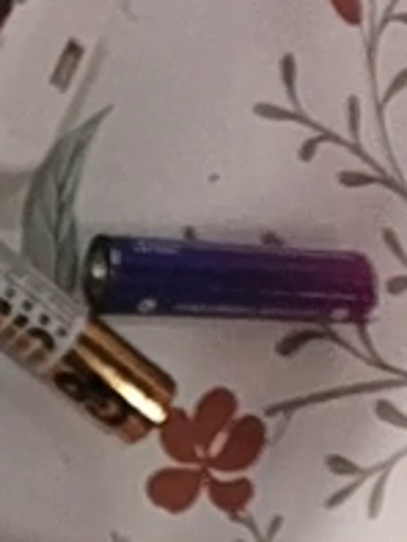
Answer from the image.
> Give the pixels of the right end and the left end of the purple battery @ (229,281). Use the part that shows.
(376,290) and (83,274)
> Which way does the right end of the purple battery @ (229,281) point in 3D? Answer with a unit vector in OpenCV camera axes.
(0.86, 0.04, 0.51)
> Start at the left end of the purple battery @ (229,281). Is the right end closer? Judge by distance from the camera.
No
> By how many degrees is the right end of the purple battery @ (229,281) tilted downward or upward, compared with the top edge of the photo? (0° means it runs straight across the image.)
Down by 3 degrees
